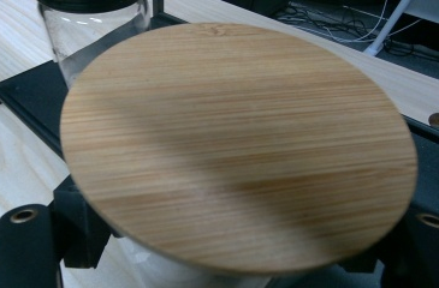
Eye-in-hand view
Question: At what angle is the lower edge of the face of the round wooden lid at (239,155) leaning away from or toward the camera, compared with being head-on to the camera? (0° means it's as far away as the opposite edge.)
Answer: 34° toward

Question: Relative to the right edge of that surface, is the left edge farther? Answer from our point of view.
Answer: no

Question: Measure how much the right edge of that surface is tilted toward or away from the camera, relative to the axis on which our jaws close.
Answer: 3° away

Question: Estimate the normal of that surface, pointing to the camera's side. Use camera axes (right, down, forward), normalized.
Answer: x=0.16, y=-0.58, z=-0.80

